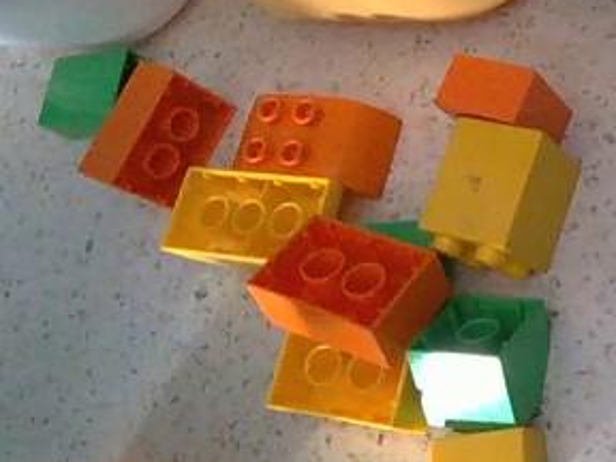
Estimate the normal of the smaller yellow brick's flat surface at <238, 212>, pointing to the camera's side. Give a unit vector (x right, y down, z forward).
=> x=-0.59, y=-0.31, z=-0.75
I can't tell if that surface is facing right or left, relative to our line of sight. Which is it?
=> left
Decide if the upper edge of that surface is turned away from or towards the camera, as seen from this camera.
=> away
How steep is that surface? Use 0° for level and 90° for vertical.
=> 2°
